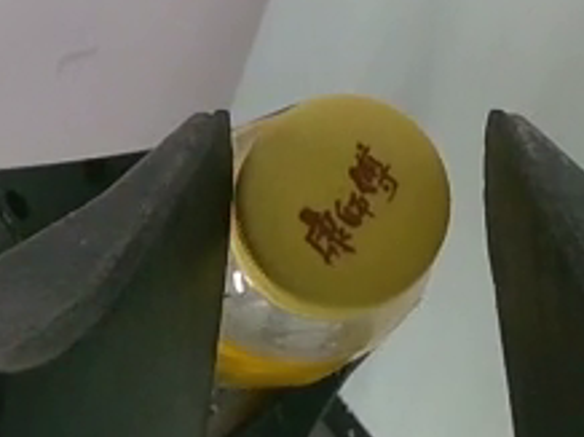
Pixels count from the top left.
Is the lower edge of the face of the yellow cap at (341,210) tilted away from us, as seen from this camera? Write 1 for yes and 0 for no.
0
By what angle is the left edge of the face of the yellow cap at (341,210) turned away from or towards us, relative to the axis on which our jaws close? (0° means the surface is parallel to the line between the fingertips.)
10 degrees towards us
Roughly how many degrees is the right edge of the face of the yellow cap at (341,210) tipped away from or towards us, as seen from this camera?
9 degrees away from us
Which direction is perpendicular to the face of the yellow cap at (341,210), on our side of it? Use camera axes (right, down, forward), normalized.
[0.10, -0.22, -0.97]
